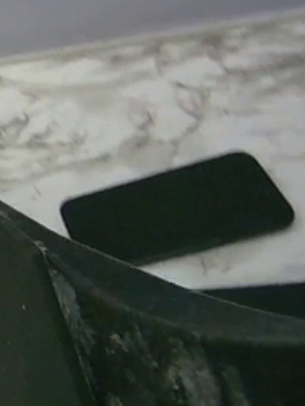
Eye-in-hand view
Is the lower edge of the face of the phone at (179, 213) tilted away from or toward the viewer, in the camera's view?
Toward the viewer
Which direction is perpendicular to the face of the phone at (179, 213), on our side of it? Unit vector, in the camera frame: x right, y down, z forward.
x=-0.02, y=-0.54, z=-0.84
